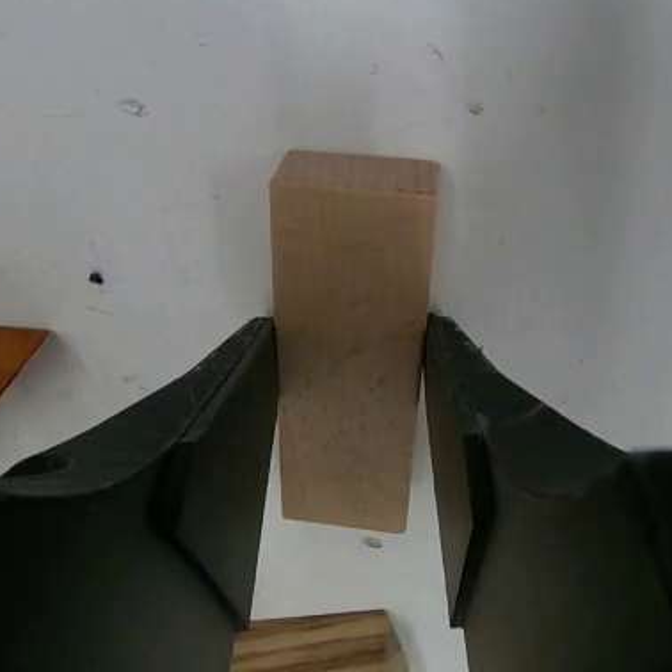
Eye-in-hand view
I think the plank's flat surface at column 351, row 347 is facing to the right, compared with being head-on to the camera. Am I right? no
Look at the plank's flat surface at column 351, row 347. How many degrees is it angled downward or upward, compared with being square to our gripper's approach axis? upward by 23°
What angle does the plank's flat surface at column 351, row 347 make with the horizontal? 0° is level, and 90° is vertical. 3°
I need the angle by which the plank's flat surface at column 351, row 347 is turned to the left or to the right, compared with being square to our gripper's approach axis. to the left by 6°
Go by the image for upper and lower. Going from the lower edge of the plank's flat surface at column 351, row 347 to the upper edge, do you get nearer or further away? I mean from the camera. nearer
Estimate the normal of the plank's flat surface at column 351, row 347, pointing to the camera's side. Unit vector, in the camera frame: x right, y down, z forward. [-0.15, 0.57, -0.81]
